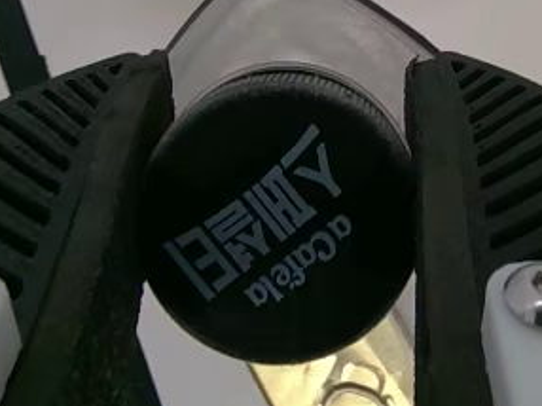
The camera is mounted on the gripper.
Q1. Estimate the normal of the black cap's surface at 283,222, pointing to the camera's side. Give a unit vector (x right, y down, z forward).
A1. [-0.09, 0.35, -0.93]

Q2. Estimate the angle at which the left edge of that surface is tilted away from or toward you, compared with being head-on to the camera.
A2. Away from me by 4°.

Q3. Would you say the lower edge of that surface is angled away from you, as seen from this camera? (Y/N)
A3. Y

